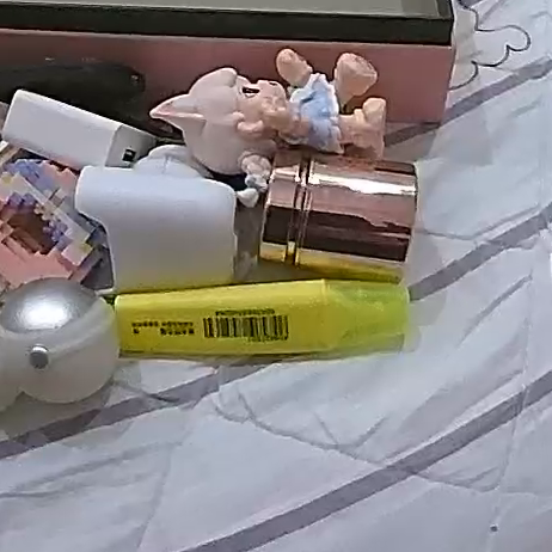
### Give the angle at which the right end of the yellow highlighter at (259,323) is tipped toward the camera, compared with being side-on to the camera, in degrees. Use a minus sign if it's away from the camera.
3

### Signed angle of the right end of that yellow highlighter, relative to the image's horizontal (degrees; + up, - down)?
3

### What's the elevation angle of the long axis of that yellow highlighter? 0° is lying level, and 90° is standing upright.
2°.

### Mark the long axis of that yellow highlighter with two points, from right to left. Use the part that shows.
(409,311) and (109,326)

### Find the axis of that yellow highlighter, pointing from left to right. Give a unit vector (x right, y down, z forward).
[1.00, -0.06, -0.02]

